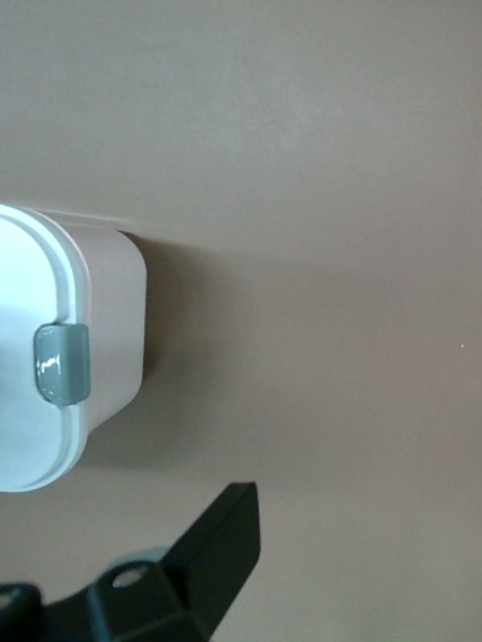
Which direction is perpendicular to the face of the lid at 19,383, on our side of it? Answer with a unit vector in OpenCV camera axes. (-0.36, 0.20, -0.91)
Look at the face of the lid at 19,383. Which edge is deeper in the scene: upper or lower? the lower edge
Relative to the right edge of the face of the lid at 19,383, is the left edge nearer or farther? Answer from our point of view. farther
